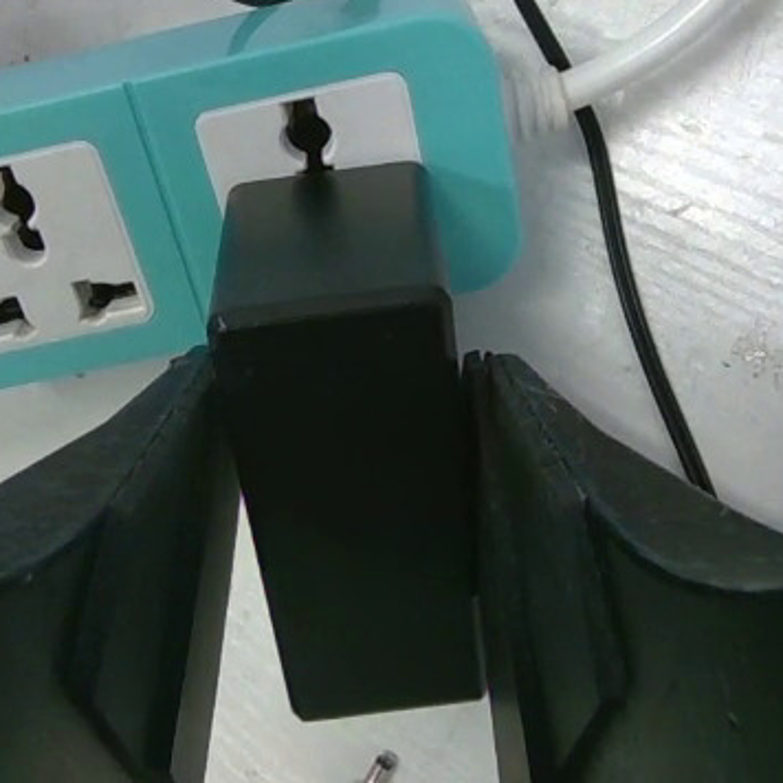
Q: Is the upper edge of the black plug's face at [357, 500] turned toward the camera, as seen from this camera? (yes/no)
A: Yes.
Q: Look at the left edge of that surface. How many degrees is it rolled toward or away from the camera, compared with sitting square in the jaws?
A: 1 degree toward.
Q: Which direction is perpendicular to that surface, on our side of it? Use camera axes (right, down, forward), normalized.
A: x=0.04, y=0.51, z=-0.86
